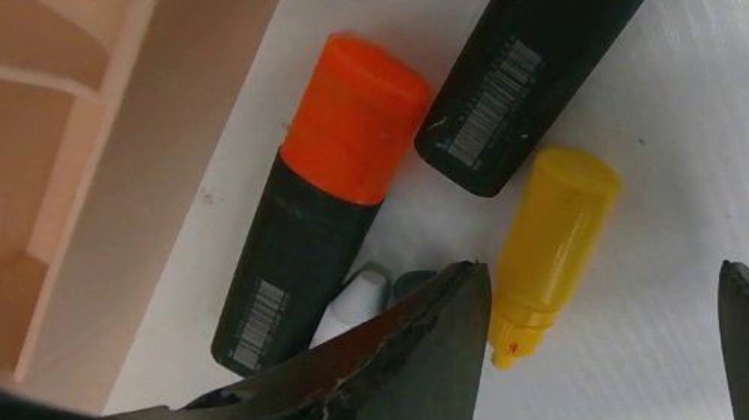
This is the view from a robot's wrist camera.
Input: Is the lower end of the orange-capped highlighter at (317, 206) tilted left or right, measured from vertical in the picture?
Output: left
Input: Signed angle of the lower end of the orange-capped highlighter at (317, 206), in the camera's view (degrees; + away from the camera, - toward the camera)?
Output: 36
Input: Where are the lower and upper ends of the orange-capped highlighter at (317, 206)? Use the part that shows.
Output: (238, 373) and (390, 53)
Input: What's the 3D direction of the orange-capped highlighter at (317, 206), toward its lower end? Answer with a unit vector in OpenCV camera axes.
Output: x=-0.37, y=0.76, z=0.54
